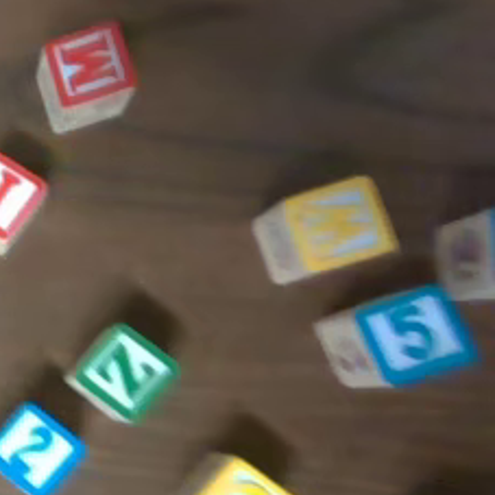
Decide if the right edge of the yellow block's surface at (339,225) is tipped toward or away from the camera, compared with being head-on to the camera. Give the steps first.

Normal (right, down, forward): x=0.28, y=-0.12, z=-0.95
Result: away

